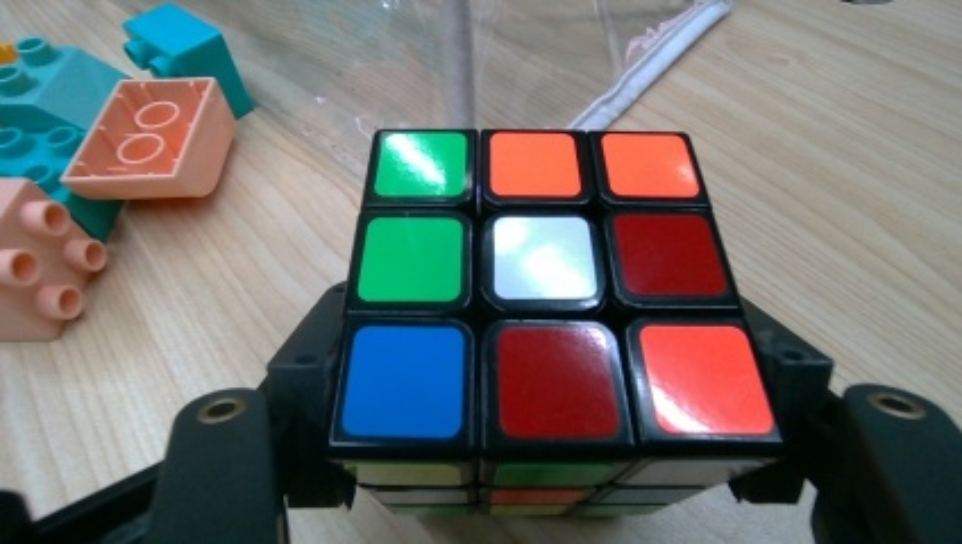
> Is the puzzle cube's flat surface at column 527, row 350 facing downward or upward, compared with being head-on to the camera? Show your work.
Normal (right, down, forward): [-0.03, -0.55, -0.84]
Result: Upward
